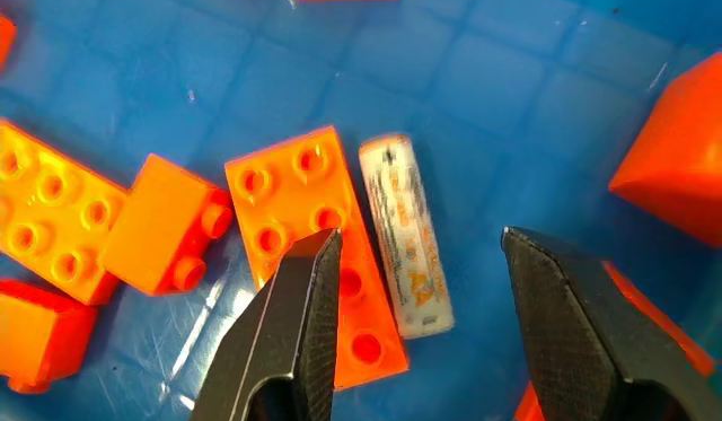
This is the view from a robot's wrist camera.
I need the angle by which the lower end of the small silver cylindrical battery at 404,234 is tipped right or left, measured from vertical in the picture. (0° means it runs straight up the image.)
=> 12 degrees right
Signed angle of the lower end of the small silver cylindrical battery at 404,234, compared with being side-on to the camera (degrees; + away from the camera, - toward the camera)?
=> -4
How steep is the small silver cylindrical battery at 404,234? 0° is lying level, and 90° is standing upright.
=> 2 degrees
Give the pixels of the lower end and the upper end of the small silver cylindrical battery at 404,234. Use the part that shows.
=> 426,336 and 383,136
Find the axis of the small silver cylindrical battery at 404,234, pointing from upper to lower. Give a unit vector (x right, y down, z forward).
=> (0.20, 0.97, -0.14)
